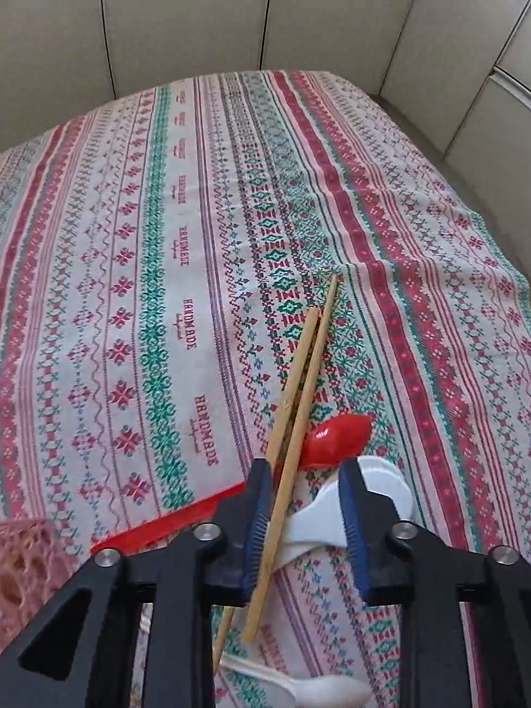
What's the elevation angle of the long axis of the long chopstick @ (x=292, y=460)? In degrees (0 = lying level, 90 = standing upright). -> 0 degrees
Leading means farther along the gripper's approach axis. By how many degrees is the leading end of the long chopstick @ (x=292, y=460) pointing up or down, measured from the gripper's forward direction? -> 56 degrees up
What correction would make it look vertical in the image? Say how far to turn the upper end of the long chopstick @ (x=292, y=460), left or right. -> turn it 13 degrees left
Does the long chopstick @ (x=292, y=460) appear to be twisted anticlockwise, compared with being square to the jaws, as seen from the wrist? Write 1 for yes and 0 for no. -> 0
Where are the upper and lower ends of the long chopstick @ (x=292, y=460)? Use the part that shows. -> (x=335, y=275) and (x=248, y=643)
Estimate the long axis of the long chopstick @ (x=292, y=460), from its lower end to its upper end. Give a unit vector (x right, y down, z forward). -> [0.26, -0.89, 0.37]
